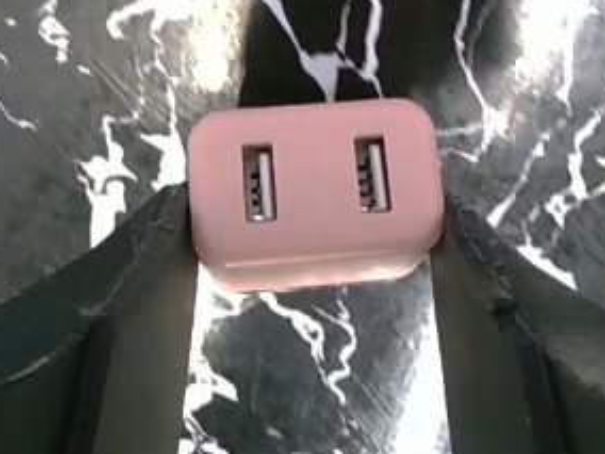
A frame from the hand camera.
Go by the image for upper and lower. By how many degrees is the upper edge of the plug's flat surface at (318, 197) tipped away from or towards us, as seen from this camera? away by 8 degrees
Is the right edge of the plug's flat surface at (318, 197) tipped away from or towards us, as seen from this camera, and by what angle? towards by 1 degree
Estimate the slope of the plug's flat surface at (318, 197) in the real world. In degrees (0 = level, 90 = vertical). 44 degrees
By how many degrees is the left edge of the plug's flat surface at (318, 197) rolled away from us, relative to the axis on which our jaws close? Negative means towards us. 0
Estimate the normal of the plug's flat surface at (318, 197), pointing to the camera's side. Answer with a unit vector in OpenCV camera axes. [-0.03, -0.10, -0.99]
